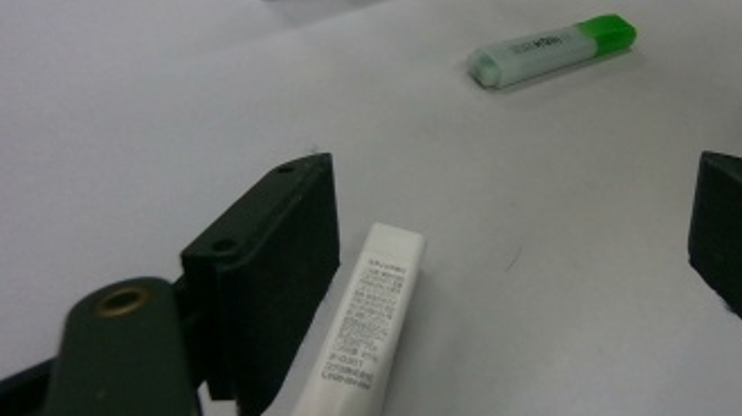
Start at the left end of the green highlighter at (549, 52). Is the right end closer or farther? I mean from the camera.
Farther
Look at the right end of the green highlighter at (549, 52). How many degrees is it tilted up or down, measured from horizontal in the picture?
16 degrees up
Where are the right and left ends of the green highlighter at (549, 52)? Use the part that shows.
(634, 27) and (469, 75)
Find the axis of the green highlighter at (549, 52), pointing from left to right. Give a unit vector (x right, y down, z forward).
(0.88, -0.36, 0.32)
